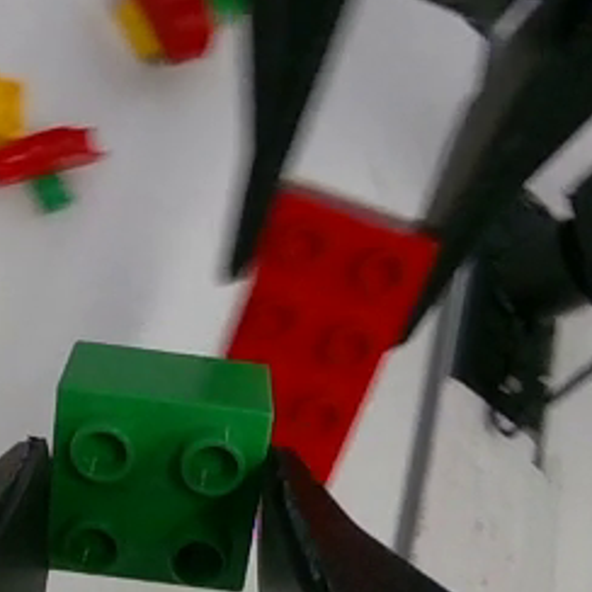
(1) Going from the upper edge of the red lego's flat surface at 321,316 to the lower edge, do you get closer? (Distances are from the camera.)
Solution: No
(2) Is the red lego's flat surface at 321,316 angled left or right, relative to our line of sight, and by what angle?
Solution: 3° right
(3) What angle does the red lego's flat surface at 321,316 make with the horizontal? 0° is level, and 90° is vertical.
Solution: 54°
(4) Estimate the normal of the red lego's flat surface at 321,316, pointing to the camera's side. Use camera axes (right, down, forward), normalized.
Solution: x=0.03, y=0.24, z=-0.97
